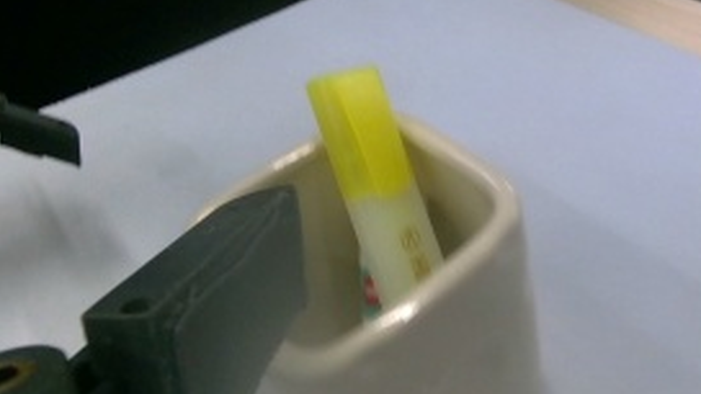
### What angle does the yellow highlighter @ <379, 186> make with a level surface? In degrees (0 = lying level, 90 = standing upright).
58 degrees.

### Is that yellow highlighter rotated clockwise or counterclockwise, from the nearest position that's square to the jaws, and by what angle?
15 degrees counterclockwise.

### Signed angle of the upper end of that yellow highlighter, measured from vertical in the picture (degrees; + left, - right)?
18

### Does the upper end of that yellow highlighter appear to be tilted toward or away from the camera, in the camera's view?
Toward.

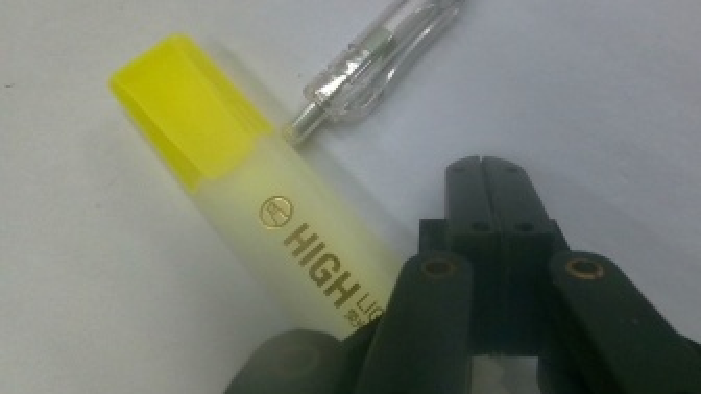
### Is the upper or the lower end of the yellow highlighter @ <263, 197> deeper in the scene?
Upper.

